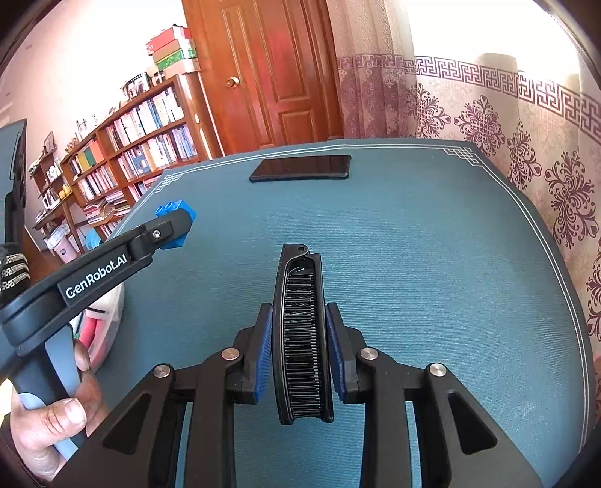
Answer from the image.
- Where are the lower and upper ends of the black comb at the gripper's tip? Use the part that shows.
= 303,424 and 300,243
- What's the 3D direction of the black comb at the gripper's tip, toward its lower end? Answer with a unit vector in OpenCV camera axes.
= [0.01, 0.74, -0.67]
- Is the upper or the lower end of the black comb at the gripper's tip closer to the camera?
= Lower.
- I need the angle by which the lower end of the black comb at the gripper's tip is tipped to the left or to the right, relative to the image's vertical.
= 1° right.
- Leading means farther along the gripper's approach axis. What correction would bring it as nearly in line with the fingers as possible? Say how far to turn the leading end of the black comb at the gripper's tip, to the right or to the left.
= 0°.
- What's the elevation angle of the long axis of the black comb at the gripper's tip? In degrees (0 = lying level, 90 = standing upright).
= 4°.
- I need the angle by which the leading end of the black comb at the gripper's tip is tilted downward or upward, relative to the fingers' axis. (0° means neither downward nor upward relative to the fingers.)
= 35° up.
